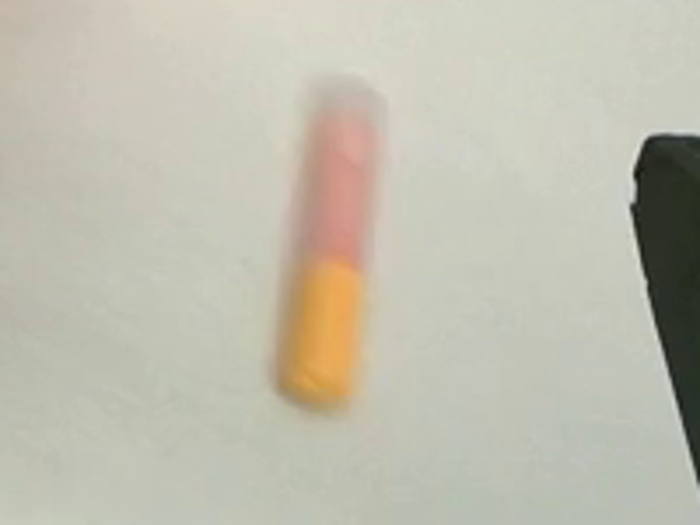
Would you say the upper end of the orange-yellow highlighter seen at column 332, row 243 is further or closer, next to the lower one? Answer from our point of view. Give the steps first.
Ends: upper column 350, row 85; lower column 314, row 407
Axis, lower to upper (right, down, forward): (0.10, -0.88, 0.47)
Result: further
